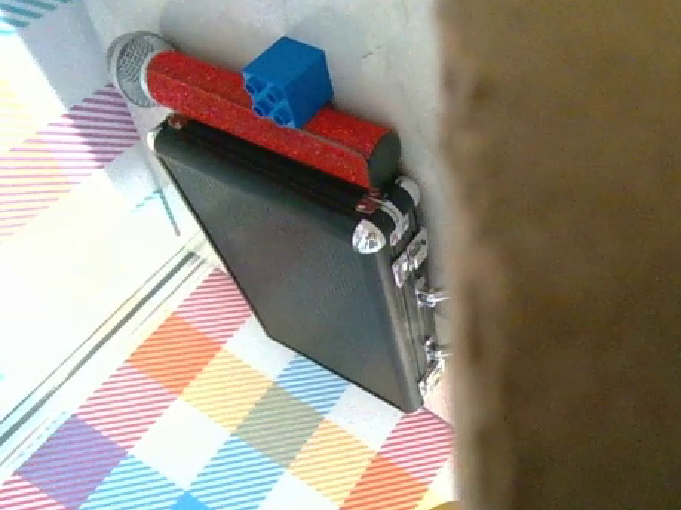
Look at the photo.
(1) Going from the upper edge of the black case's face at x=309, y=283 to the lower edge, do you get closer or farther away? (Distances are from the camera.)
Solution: Farther away.
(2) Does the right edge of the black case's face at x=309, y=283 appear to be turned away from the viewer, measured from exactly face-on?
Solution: Nope.
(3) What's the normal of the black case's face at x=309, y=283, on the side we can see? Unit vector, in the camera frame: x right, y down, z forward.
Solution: [-0.59, 0.70, -0.40]
